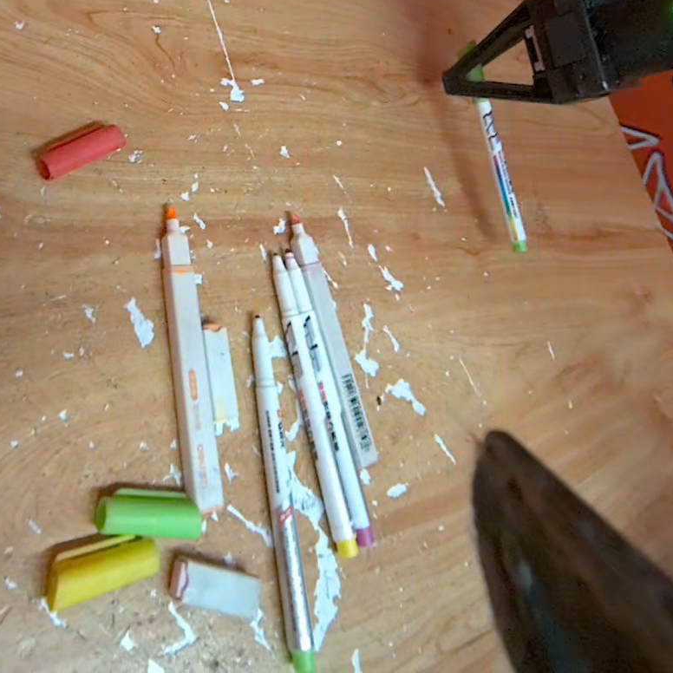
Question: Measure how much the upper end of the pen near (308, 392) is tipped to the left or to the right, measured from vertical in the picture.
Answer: left by 13°

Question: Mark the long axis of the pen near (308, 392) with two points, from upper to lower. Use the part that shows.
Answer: (276, 253) and (347, 558)

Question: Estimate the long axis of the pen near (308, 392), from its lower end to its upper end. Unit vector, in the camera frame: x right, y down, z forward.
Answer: (-0.23, -0.97, -0.04)

